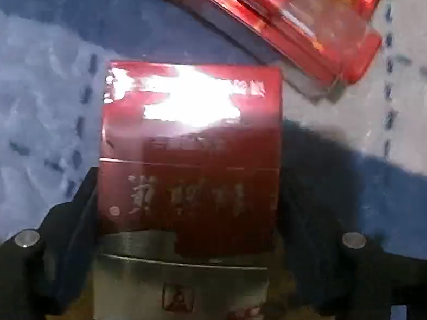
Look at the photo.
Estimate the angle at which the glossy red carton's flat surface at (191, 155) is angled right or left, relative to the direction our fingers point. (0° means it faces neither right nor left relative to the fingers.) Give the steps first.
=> Normal (right, down, forward): (0.06, 0.11, -0.99)
Fingers: (-0.08, -0.47, 0.88)
Result: 2° left
